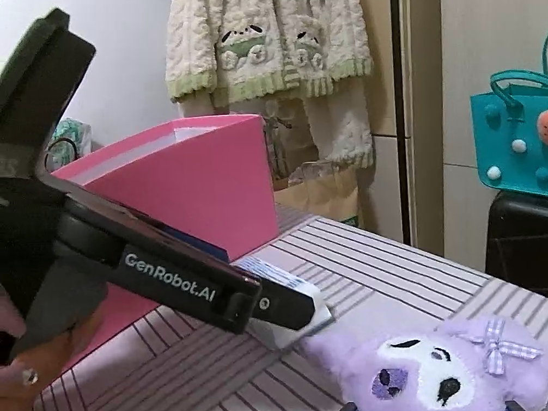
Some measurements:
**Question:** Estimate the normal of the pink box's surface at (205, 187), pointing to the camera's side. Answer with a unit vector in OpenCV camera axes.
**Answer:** x=0.59, y=0.17, z=-0.79

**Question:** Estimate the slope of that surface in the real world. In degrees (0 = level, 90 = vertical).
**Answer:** 89 degrees.

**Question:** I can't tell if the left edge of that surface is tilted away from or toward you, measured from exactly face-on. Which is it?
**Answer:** Toward.

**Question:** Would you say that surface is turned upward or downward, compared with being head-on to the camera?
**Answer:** Down.

